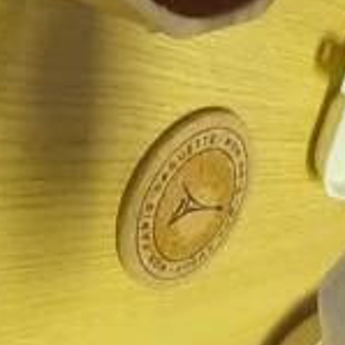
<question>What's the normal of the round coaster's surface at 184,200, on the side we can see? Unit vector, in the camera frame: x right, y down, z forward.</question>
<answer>x=0.72, y=0.29, z=-0.63</answer>
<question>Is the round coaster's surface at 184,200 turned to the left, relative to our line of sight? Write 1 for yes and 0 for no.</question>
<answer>0</answer>
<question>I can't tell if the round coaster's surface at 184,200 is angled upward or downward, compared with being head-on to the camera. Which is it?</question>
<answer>Down</answer>
